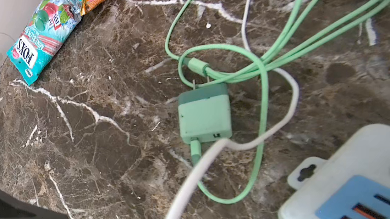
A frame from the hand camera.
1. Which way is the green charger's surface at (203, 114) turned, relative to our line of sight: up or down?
up
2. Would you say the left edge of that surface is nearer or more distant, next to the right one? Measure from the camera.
more distant
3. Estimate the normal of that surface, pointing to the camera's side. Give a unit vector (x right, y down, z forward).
(-0.17, -0.37, -0.91)
